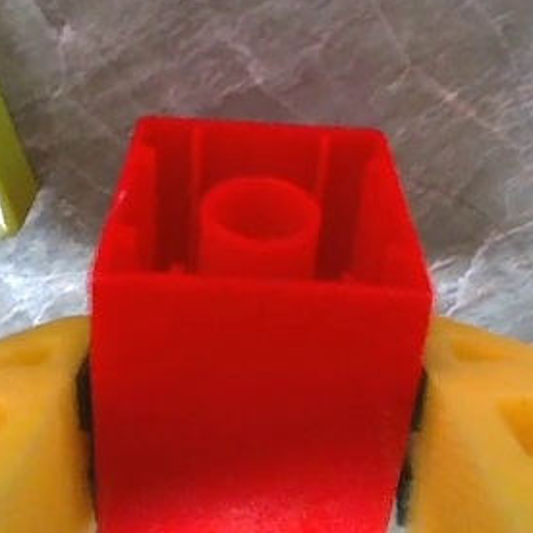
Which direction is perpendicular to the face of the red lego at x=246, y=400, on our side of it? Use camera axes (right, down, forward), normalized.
x=0.05, y=0.57, z=-0.82
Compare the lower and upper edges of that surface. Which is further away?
Lower
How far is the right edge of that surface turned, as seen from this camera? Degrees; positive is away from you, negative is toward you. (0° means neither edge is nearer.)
2
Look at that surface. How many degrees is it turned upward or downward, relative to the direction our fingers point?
6 degrees up
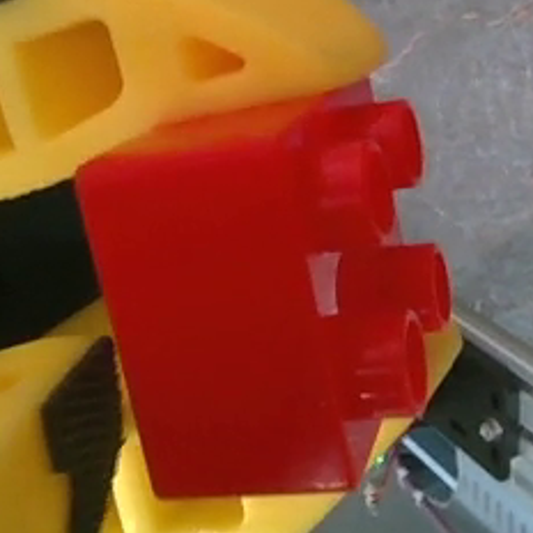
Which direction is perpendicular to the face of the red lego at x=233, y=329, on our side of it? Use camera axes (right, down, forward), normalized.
x=-0.35, y=0.42, z=-0.84
